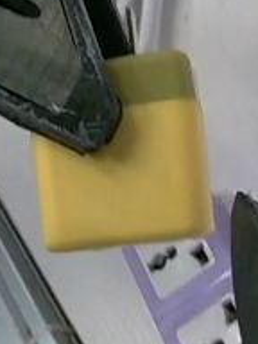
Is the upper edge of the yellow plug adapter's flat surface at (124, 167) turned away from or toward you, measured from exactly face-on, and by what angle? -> Away by 1 degree.
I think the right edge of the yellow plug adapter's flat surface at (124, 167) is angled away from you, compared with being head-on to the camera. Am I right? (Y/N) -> N
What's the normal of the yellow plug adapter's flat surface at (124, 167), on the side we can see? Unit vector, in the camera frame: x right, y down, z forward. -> x=-0.17, y=-0.02, z=-0.99
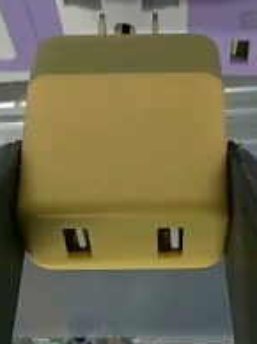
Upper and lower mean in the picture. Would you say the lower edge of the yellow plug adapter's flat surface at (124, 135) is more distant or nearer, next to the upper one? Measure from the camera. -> Nearer.
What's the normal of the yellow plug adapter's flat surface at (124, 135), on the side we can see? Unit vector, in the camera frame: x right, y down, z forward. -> x=-0.04, y=-0.38, z=-0.92
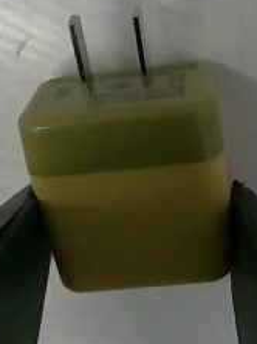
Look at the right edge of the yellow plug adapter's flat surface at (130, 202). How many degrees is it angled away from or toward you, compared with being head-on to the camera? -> Toward by 6 degrees.
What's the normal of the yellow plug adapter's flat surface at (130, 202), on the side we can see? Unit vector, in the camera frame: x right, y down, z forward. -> x=-0.09, y=0.51, z=-0.86
